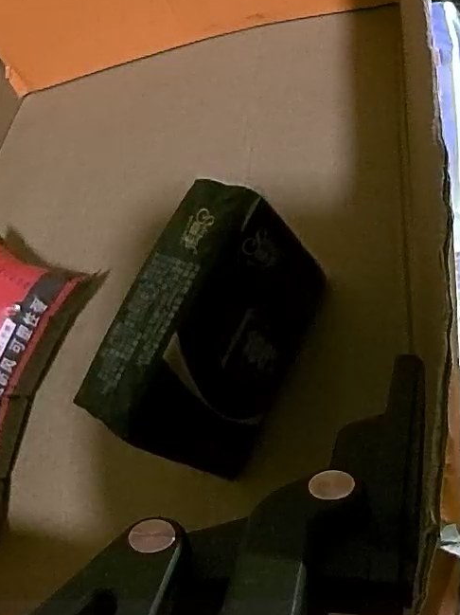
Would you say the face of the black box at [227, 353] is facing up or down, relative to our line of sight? Down
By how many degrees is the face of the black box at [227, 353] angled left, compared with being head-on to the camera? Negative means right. -48
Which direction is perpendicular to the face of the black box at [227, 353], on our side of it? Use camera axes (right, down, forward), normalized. (0.71, 0.25, -0.66)
